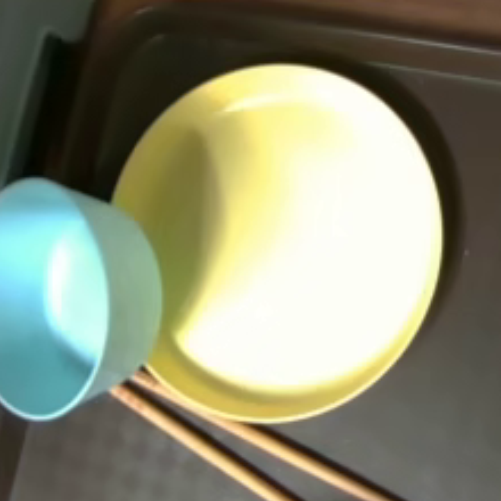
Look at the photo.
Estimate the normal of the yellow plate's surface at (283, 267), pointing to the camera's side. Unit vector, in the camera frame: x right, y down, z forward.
x=-0.39, y=-0.10, z=-0.92
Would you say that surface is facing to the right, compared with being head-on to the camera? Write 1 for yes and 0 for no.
0
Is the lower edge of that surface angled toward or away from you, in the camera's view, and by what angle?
5° toward me
